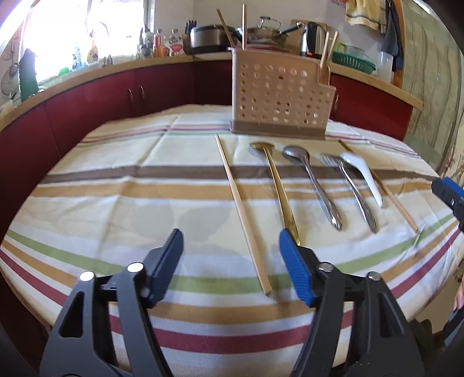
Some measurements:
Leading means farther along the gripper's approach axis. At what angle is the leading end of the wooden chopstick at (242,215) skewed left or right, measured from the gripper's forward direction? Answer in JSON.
{"direction": "left", "degrees": 12}

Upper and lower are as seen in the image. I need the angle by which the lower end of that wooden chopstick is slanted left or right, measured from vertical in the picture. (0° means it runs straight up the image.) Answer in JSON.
{"direction": "right", "degrees": 18}

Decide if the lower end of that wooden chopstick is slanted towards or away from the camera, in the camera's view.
towards

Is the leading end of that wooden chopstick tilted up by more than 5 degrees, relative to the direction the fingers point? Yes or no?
yes

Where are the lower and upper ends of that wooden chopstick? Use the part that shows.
(268,294) and (216,135)

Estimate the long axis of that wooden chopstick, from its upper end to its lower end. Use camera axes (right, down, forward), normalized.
x=0.20, y=0.64, z=-0.74

